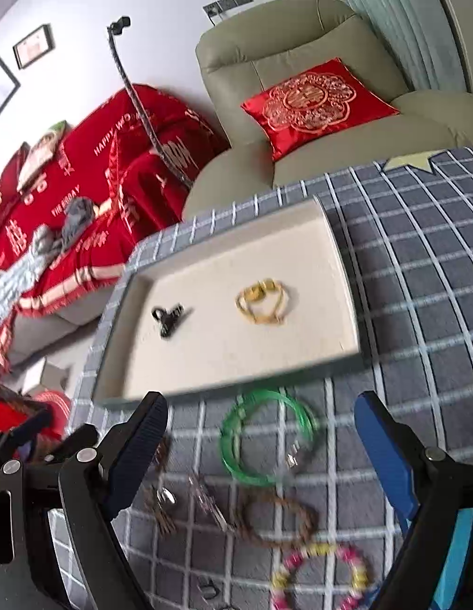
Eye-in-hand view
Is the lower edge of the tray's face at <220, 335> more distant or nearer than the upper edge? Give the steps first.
Normal (right, down, forward): (-0.47, -0.58, -0.66)
Result: nearer
